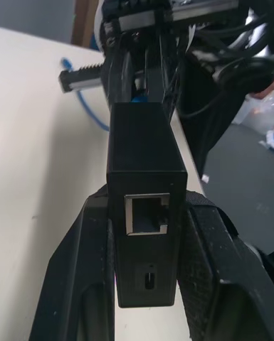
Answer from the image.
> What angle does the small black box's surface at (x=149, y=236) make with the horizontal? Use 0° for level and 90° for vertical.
76 deg
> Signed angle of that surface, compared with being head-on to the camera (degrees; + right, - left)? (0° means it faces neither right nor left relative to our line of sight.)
6
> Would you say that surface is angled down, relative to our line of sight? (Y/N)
Y
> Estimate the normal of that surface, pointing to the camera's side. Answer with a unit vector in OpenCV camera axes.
(0.05, 0.41, -0.91)
